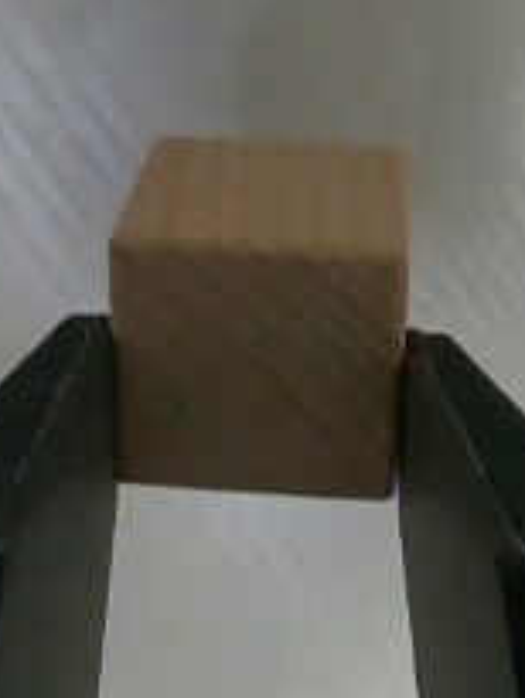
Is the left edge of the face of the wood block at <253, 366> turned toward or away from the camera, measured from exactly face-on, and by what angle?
7° away from the camera
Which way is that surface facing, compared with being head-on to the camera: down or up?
Down
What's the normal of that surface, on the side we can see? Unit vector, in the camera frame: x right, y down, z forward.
(-0.11, 0.45, -0.89)
